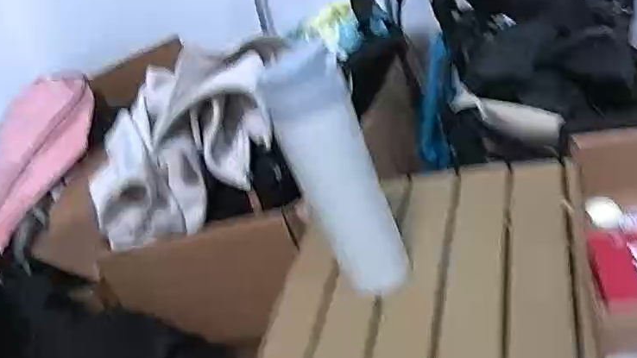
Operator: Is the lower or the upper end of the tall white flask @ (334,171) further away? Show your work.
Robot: Ends: upper (287,49); lower (387,291)
Axis, lower to upper (right, down, forward): [-0.37, -0.79, -0.50]
Result: Lower.
